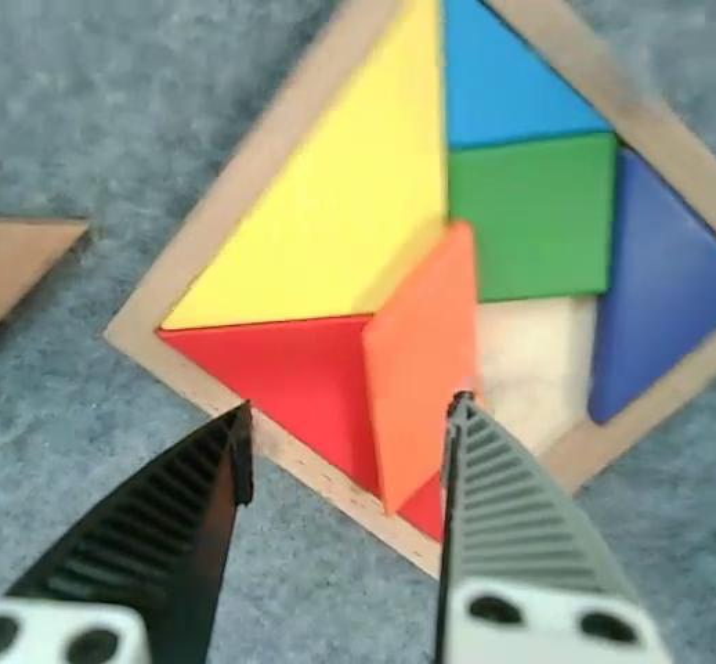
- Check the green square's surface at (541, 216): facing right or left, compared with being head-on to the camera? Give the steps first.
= Normal (right, down, forward): (0.09, 0.33, -0.94)
Result: right
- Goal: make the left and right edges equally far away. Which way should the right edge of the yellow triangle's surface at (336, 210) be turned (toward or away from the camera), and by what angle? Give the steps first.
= Normal (right, down, forward): (0.05, 0.36, -0.93)
Result: turn it 1° toward the camera
